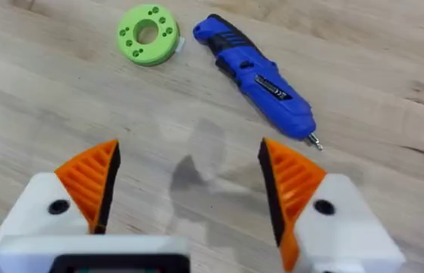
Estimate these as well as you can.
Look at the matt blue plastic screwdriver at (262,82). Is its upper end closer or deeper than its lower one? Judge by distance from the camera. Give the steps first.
Ends: upper (204,17); lower (321,150)
Axis, lower to upper (right, down, forward): x=-0.60, y=-0.78, z=0.15
Result: Deeper.
